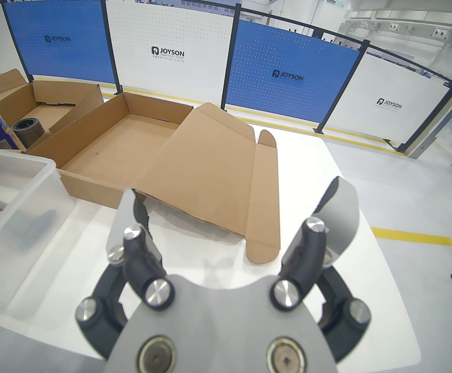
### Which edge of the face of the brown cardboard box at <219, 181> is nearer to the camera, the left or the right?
the left edge

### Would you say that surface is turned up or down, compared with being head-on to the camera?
up

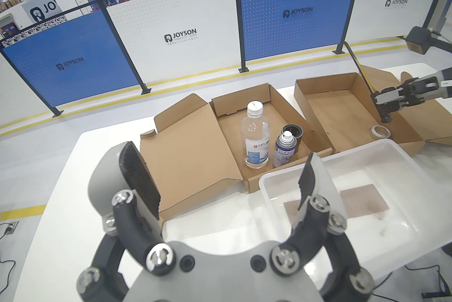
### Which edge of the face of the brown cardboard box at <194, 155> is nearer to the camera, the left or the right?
the right edge

